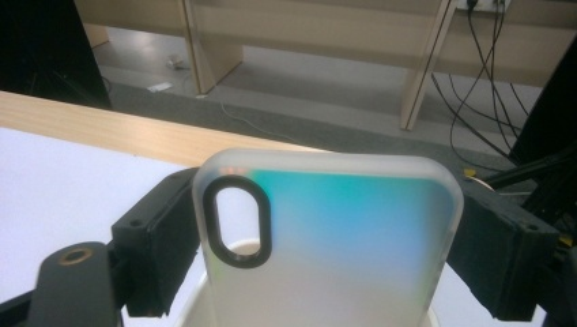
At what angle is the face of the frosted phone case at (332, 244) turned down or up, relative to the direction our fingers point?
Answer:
down by 8 deg
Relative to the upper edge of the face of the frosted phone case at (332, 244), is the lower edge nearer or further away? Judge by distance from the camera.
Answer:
further away
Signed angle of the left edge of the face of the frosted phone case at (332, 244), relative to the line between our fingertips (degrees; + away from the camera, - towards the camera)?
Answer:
2
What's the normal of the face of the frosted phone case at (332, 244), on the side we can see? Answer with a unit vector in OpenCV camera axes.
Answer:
(-0.03, 0.43, -0.90)
